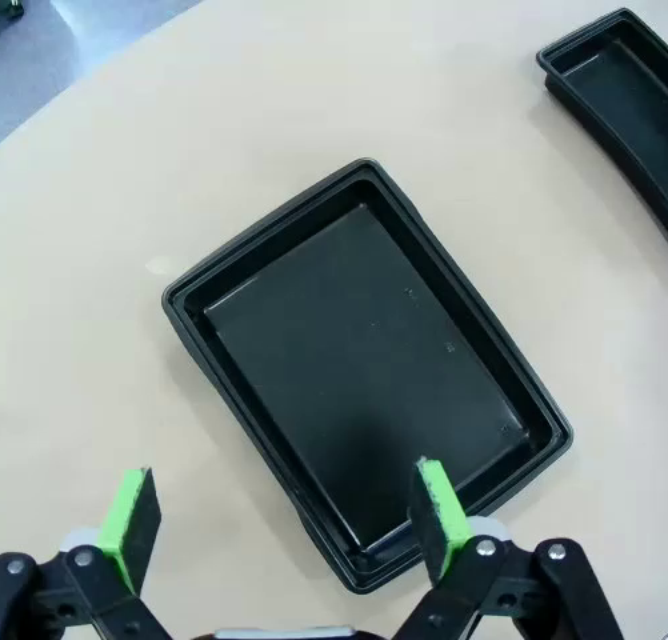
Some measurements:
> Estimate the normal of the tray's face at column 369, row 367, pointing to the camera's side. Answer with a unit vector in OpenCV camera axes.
x=-0.02, y=-0.18, z=-0.98
